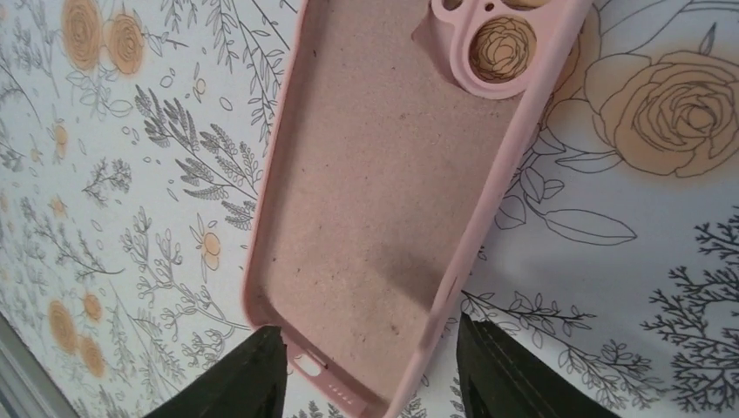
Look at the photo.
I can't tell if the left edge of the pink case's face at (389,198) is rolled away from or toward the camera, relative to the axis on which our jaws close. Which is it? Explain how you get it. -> Normal (right, down, forward): x=-0.47, y=0.14, z=-0.87
Line between the fingertips: x=1.00, y=-0.01, z=-0.04
Result: away
